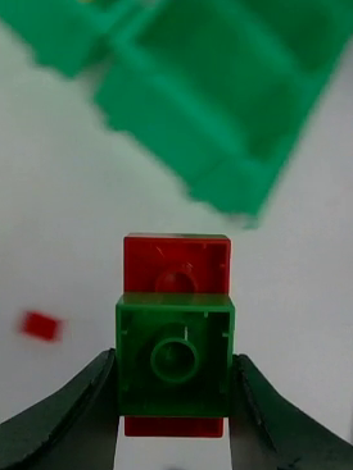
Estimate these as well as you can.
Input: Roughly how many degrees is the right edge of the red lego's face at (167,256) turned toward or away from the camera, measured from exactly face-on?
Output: Away by 3°.
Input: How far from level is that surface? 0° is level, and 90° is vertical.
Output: 34°.
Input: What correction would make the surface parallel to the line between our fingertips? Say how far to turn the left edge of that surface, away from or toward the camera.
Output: Turn it away from the camera by 6°.
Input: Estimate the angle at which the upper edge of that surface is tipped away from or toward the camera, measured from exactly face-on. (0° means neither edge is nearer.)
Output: Toward by 5°.
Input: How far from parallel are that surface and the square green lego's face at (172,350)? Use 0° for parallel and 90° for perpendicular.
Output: 5°.
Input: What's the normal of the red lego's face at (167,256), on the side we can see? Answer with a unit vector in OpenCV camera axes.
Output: (0.07, 0.04, -1.00)
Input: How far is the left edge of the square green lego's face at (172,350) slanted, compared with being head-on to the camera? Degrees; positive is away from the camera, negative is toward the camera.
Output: 0
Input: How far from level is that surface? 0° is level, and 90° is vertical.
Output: 35°.
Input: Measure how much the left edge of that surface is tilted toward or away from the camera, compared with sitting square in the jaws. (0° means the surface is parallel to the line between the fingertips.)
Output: Toward by 3°.
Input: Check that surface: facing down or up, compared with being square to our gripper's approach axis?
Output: Up.
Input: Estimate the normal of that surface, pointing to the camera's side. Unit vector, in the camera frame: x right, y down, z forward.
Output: (0.01, -0.02, -1.00)
